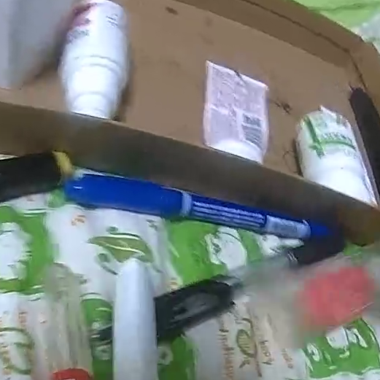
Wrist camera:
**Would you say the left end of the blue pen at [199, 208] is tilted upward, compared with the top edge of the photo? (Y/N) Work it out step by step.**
Ends: left [64, 187]; right [332, 239]
Result: Y

